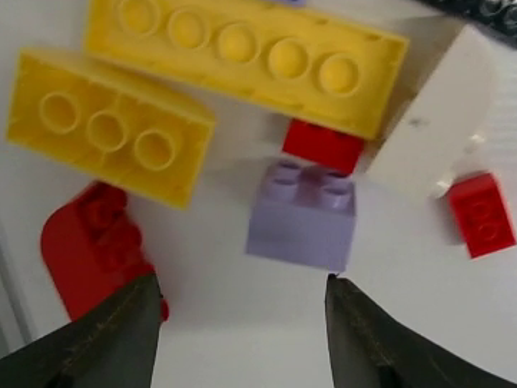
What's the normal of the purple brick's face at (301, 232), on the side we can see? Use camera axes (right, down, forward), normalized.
[-0.11, 0.37, -0.92]
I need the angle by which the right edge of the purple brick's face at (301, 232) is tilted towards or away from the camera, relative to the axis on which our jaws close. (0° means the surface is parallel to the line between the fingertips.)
towards the camera by 6°
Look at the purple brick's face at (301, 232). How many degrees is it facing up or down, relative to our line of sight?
down by 26°
